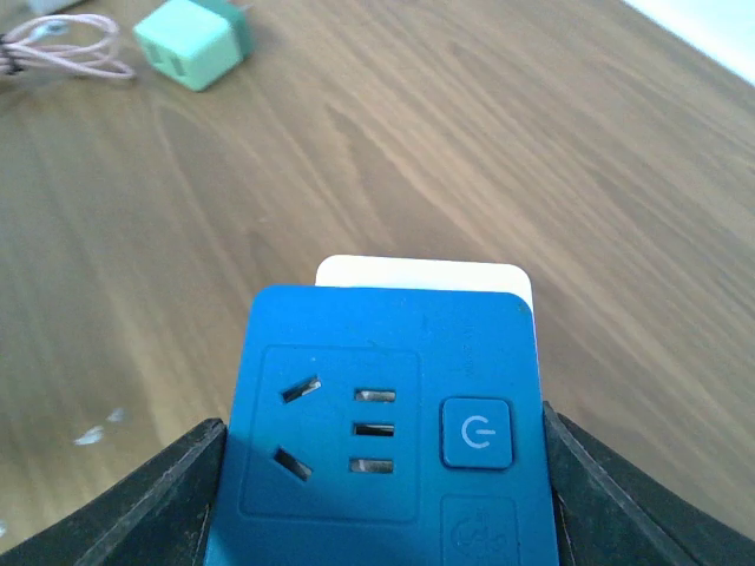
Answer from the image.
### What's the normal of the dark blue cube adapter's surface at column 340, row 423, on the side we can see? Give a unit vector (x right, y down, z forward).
[-0.02, -0.39, -0.92]

